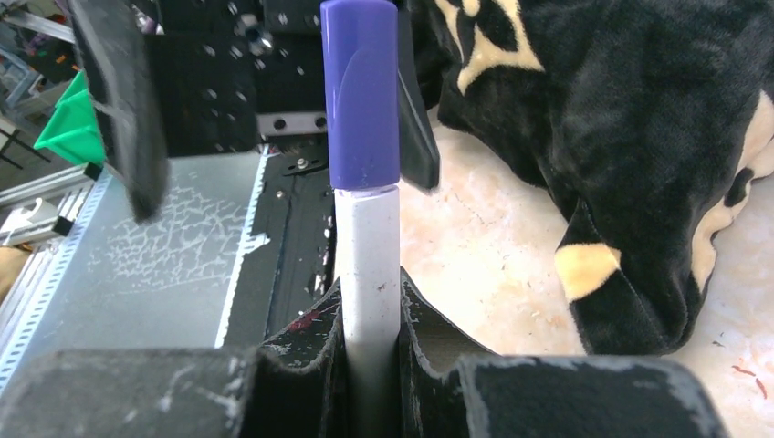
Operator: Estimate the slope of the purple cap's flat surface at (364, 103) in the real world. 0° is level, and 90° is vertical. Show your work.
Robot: Normal (right, down, forward): (0.31, 0.35, -0.88)
Up: (-0.36, -0.51, -0.78)
Result: 67 degrees.
